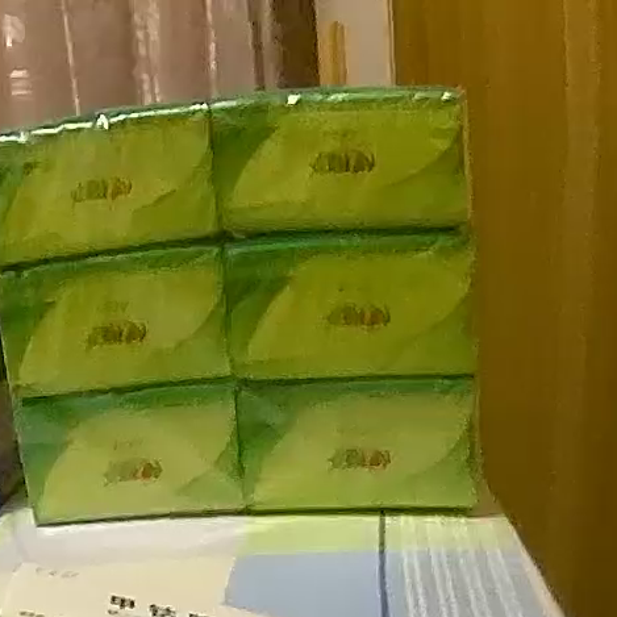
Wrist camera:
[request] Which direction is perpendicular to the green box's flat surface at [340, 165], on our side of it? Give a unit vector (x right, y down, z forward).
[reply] [-0.09, 0.05, -0.99]
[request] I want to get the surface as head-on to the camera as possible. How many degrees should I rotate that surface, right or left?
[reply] turn it 3 deg right
